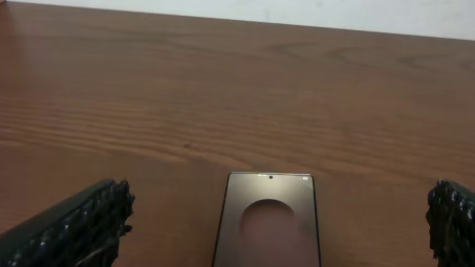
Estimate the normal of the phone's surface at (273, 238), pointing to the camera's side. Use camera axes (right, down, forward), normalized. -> (-0.04, -0.61, -0.79)
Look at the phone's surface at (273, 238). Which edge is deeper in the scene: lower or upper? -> Upper.
